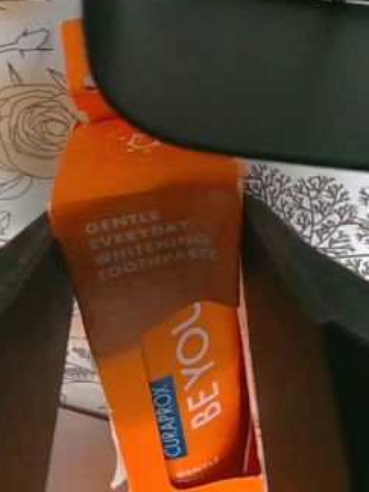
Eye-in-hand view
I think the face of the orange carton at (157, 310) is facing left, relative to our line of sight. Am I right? no
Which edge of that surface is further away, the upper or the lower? the lower edge
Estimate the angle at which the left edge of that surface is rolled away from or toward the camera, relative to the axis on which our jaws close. toward the camera by 13 degrees
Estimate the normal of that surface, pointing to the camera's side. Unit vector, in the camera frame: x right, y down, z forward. (0.25, 0.63, -0.74)
